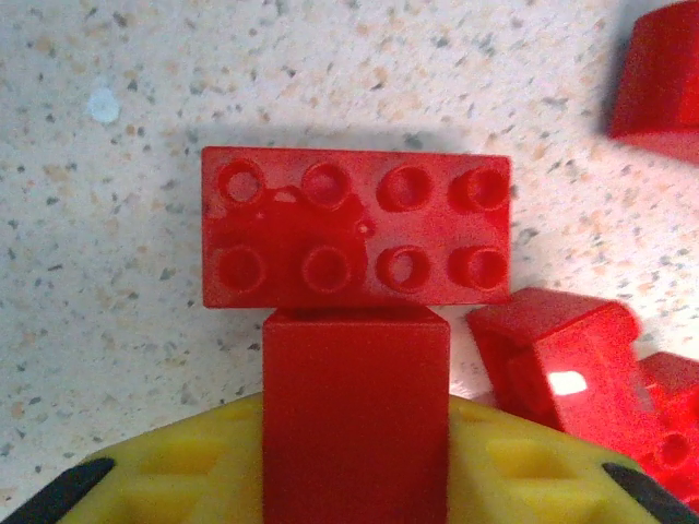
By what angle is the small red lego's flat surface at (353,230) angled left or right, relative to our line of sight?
right by 8 deg
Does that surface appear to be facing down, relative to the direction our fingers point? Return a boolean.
false
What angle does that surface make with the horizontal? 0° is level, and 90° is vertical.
3 deg
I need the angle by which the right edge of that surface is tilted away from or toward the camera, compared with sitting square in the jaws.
away from the camera by 8 deg
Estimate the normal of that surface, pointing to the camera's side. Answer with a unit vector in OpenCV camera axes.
x=0.12, y=-0.01, z=-0.99
